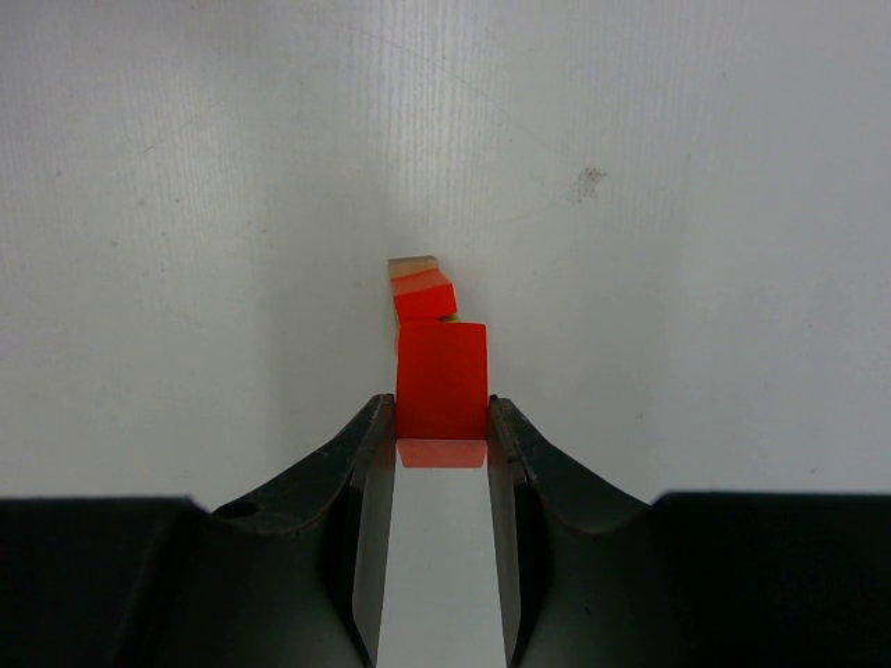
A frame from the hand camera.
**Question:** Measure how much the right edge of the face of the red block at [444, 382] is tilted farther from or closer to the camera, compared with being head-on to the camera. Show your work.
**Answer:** Normal (right, down, forward): x=0.05, y=-0.34, z=-0.94
Result: 3 degrees farther from the camera

